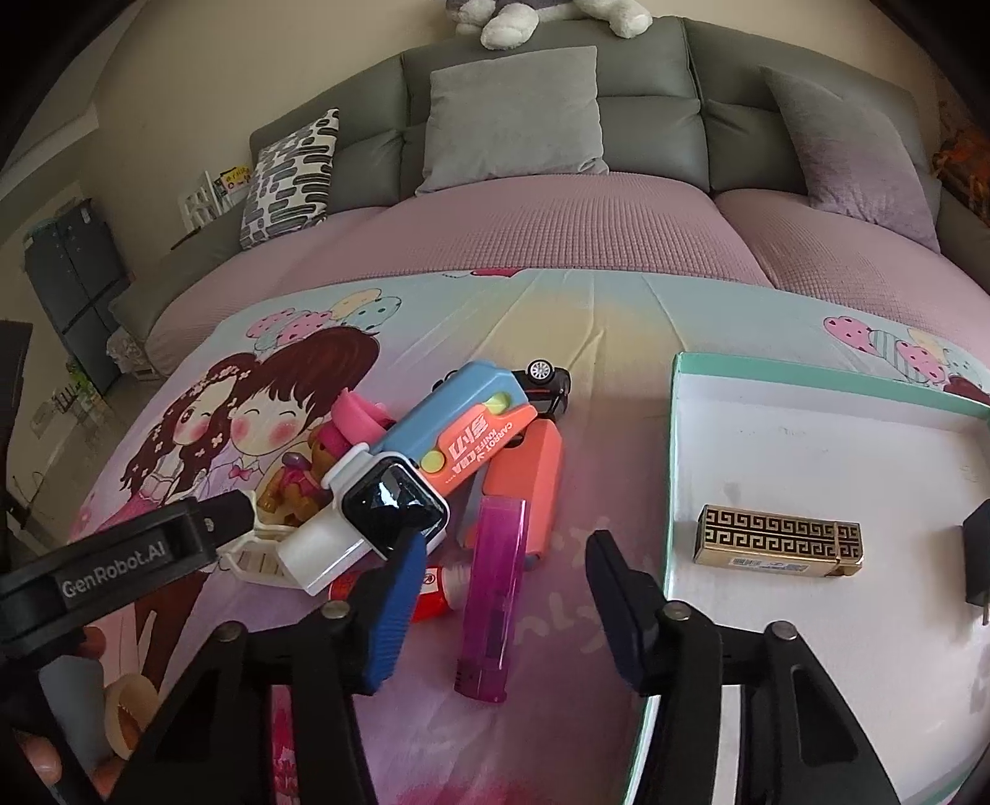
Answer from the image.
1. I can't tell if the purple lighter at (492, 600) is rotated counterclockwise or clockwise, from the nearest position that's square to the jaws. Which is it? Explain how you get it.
Ends: upper (507, 497); lower (476, 701)
Axis, lower to upper (right, down, forward): (0.15, -0.90, 0.41)
Fingers: (0.02, -0.17, 0.99)
Result: clockwise
